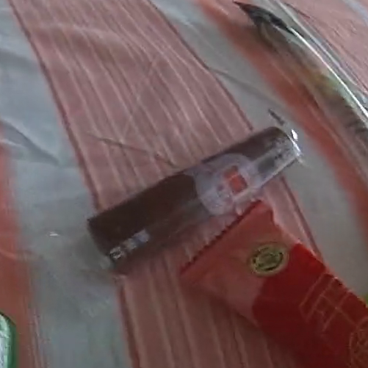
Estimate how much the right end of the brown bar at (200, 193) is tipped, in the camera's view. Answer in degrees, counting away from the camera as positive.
32
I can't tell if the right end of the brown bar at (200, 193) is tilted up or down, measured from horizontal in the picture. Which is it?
up
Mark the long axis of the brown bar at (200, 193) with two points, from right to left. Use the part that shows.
(298, 137) and (100, 252)
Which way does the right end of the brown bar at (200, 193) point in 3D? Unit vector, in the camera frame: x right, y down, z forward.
x=0.76, y=-0.44, z=0.48
